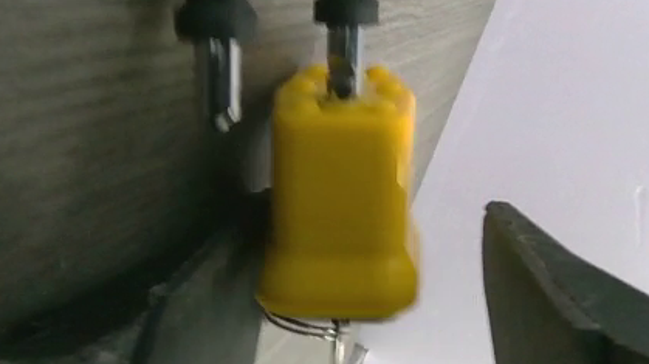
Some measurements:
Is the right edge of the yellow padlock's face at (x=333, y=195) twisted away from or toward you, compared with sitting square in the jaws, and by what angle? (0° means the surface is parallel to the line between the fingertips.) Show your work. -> Normal (right, down, forward): x=-0.06, y=0.23, z=-0.97
Line between the fingertips: x=1.00, y=0.01, z=-0.08
Result: 1 deg away from me.
